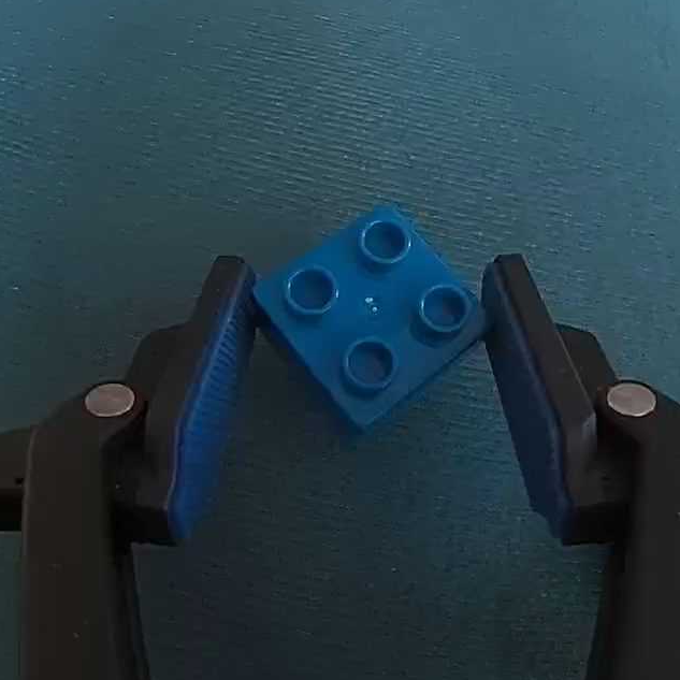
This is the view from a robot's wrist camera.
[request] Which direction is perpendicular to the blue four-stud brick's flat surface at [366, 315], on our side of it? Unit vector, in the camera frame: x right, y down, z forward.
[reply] [-0.02, -0.27, -0.96]
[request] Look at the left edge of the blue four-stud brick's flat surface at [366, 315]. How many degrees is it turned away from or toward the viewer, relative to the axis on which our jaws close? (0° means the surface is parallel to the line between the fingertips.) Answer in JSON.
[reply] {"direction": "none", "degrees": 0}
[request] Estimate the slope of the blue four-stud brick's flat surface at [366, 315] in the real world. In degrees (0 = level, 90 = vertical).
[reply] 10 deg
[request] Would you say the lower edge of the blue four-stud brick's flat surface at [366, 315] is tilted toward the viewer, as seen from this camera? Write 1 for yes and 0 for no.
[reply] 1
